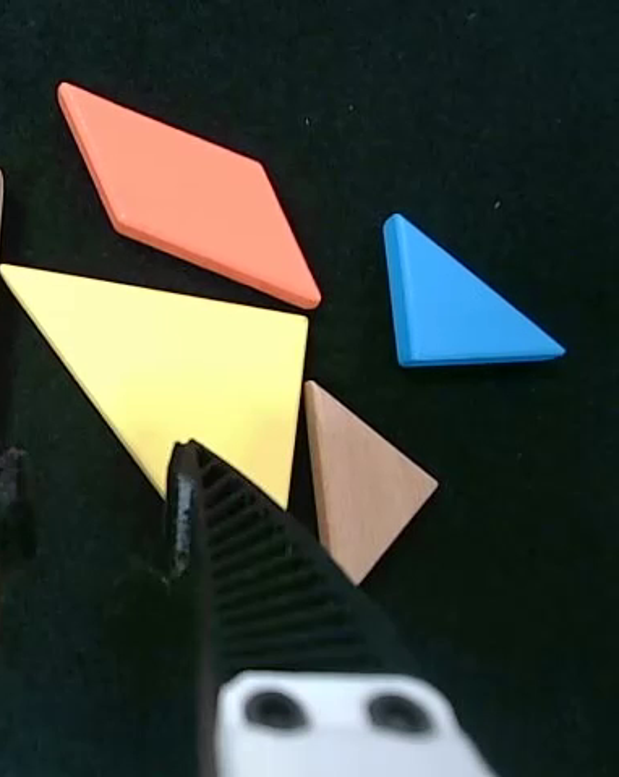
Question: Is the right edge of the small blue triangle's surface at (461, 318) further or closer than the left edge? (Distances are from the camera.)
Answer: further

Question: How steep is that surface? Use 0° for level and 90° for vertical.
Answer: 2°

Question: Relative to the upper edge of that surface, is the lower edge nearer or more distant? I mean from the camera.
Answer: nearer

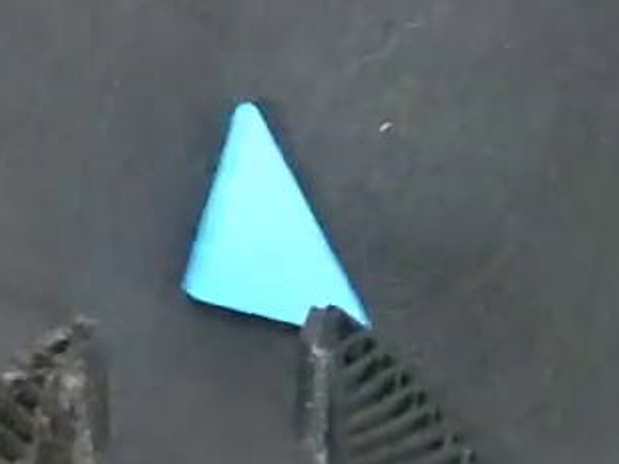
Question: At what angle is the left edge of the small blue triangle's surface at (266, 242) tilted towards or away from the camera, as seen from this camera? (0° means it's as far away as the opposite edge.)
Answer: 18° towards

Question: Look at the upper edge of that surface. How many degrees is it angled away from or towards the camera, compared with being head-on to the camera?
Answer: 8° towards

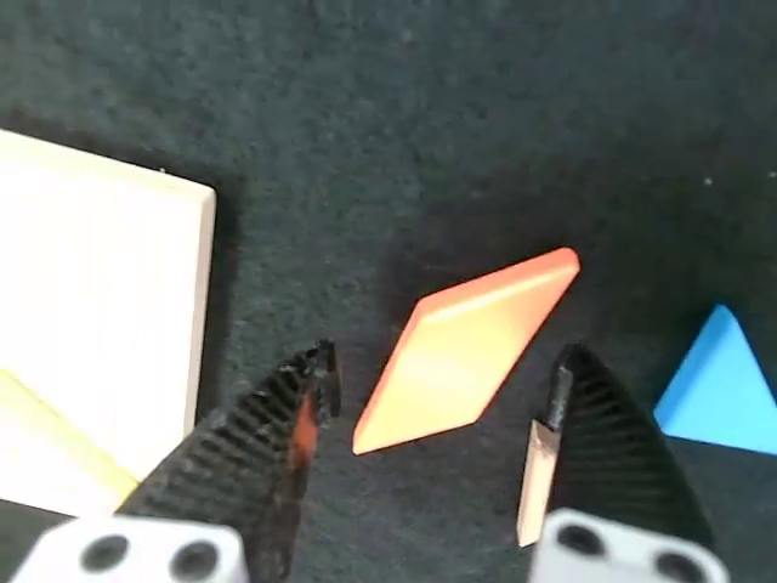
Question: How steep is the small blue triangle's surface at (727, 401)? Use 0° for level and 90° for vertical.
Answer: 2°

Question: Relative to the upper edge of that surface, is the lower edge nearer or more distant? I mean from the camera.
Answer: more distant

